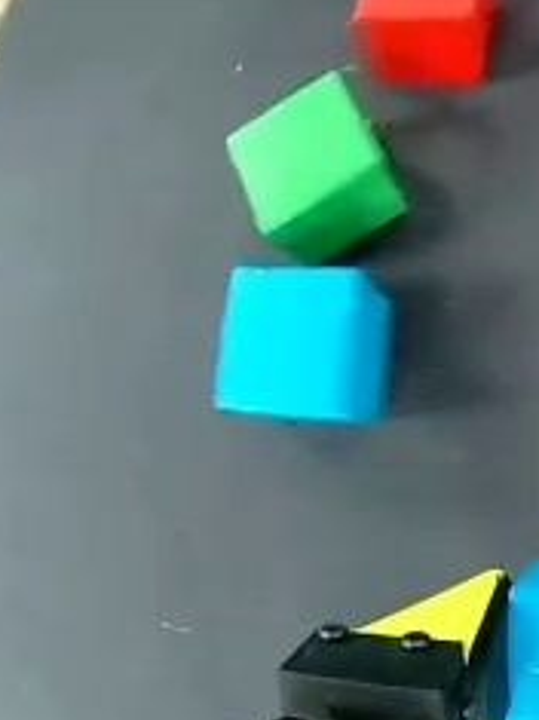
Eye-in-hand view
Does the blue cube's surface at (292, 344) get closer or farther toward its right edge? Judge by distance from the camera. closer
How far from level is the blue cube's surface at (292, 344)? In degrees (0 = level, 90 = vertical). 2°
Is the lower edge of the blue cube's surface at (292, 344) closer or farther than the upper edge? closer
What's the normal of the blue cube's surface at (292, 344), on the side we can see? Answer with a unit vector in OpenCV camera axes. [-0.44, -0.13, -0.89]
